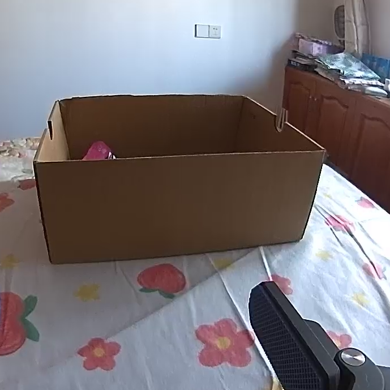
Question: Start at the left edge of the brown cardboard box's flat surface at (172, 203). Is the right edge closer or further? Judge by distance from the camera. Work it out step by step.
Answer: Normal (right, down, forward): (0.27, 0.52, -0.81)
Result: further

